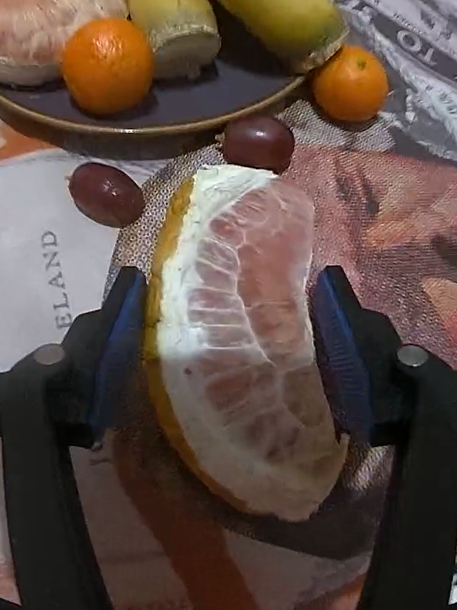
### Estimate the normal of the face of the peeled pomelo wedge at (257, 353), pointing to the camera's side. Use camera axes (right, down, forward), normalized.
[0.42, -0.30, -0.86]

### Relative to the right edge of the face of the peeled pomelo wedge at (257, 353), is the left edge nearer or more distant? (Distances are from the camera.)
Nearer.

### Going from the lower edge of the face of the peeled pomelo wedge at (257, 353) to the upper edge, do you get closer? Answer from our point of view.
No.

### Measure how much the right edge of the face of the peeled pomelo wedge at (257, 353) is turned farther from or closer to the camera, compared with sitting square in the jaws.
25 degrees farther from the camera.

